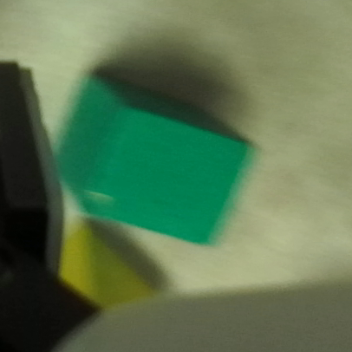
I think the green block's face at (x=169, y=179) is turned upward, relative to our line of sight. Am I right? No
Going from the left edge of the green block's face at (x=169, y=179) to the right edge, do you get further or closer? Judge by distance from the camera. Further
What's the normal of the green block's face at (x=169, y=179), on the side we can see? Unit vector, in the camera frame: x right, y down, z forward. x=0.39, y=0.38, z=-0.84
